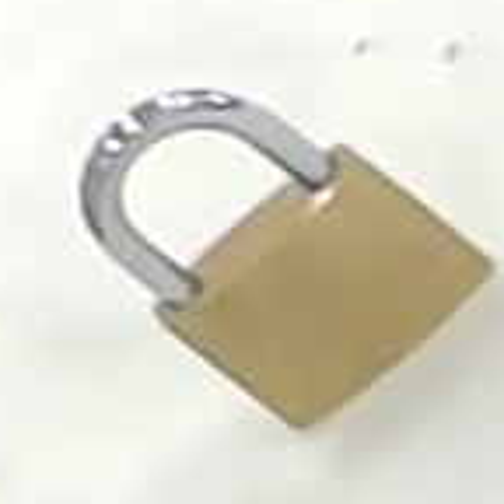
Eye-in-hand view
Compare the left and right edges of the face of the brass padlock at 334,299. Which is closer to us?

left

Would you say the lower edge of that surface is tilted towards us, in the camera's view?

no

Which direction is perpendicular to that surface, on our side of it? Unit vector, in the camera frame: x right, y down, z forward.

x=0.22, y=0.34, z=-0.92

